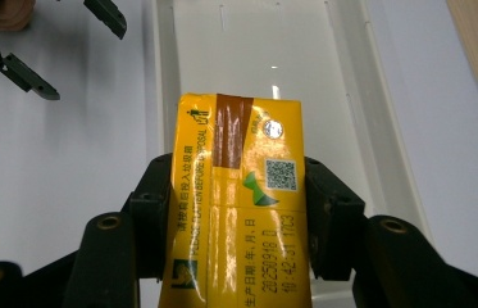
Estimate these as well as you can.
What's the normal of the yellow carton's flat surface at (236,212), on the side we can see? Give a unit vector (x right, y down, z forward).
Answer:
(0.11, -0.32, -0.94)
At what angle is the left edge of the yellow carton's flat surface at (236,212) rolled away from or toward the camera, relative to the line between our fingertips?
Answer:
1° away from the camera.
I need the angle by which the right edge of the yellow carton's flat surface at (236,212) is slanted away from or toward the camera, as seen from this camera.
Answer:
6° away from the camera.
